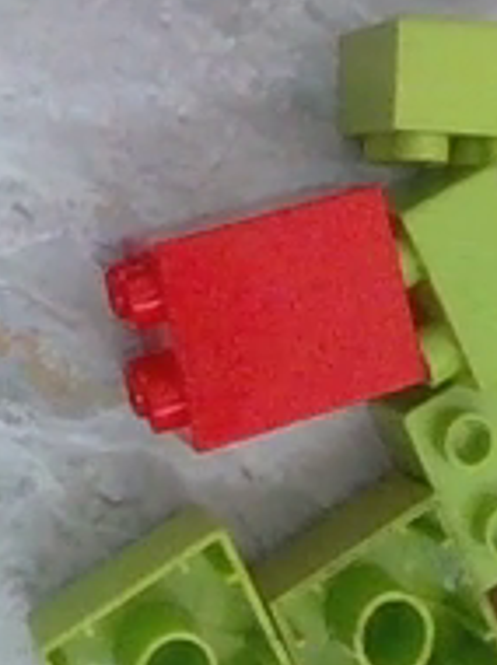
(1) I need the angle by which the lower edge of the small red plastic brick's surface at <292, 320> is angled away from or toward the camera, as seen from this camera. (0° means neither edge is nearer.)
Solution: away by 5°
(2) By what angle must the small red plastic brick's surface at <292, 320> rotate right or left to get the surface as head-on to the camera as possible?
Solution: turn it left by 15°
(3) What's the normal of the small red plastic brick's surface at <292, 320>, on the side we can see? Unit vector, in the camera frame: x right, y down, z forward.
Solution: x=0.23, y=0.10, z=-0.97
